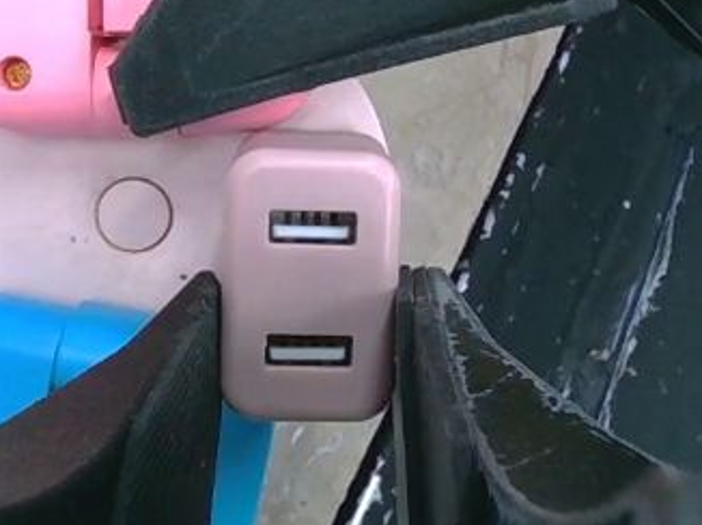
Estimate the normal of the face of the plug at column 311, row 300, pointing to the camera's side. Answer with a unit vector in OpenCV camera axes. x=0.01, y=0.20, z=-0.98
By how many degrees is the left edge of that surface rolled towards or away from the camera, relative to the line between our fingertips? Towards by 1 deg
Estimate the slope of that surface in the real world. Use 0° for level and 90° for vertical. 35 deg
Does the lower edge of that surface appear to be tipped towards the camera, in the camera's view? No
